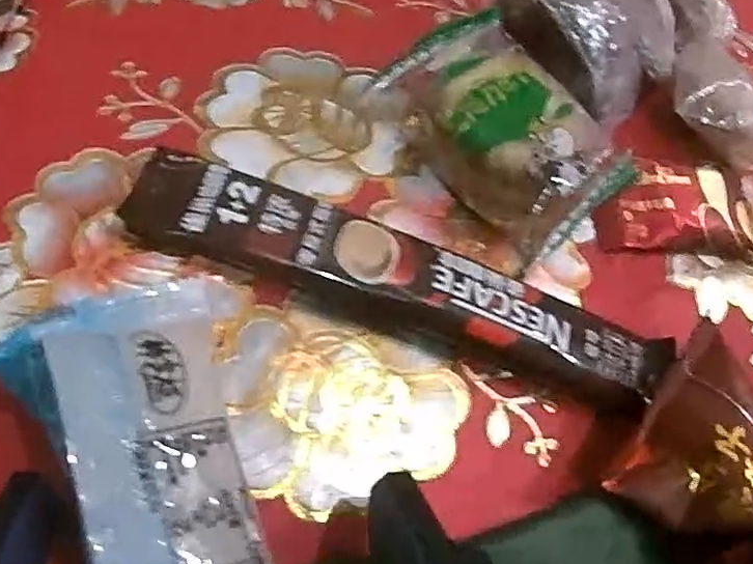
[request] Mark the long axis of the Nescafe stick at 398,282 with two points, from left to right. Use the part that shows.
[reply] 125,182 and 663,396
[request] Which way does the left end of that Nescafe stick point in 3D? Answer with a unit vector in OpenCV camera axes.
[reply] [-0.93, -0.36, -0.12]
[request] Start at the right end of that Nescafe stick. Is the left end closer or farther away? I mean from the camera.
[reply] closer
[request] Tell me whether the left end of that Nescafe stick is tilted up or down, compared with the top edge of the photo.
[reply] up
